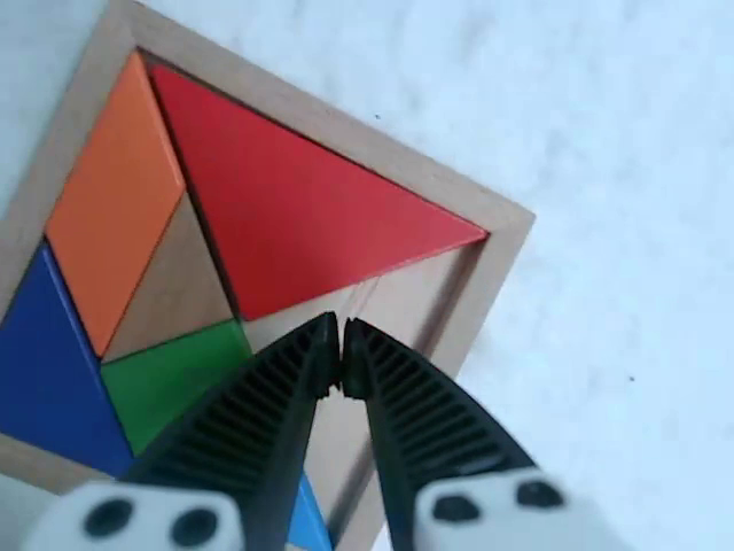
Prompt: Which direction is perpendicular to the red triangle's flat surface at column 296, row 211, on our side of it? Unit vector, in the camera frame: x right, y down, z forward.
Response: [0.07, 0.08, -0.99]

